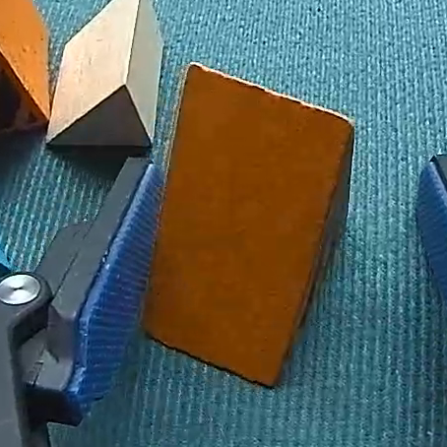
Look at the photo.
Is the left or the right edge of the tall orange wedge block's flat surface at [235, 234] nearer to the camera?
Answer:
Right
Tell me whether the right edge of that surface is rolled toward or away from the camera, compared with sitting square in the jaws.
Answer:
Toward
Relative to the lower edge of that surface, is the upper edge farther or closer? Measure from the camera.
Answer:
Closer
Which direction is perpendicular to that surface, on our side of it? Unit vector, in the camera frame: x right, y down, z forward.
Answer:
x=-0.34, y=0.31, z=-0.89
